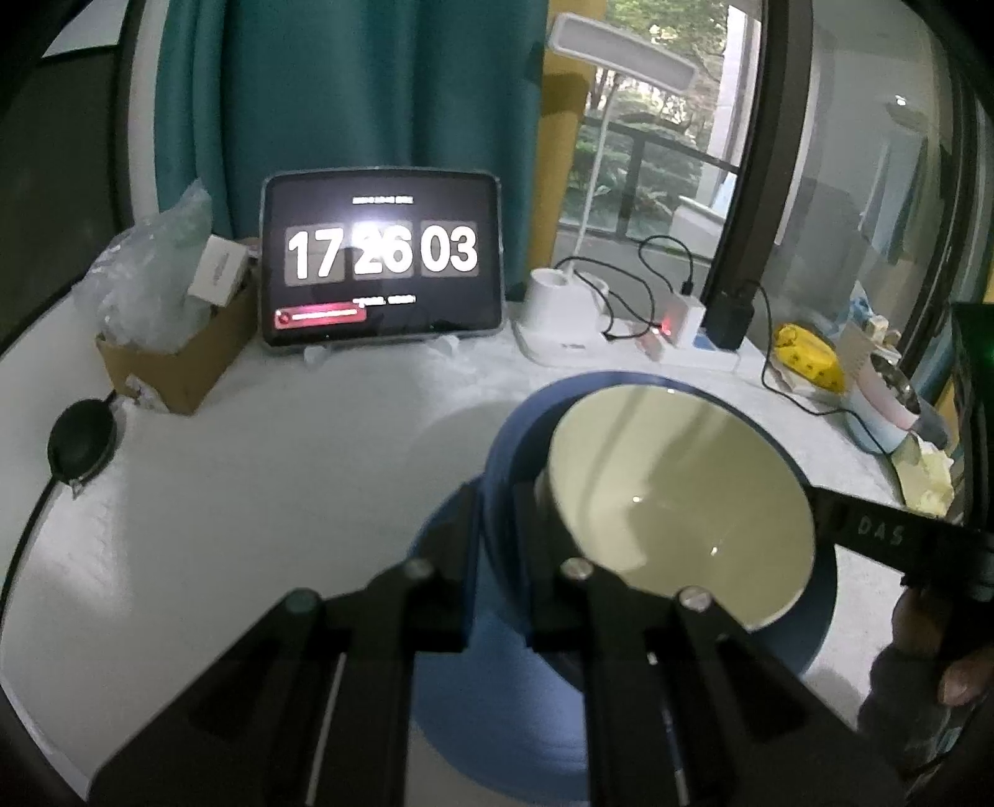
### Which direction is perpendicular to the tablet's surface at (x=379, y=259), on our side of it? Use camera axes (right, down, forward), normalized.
[0.37, 0.18, -0.91]

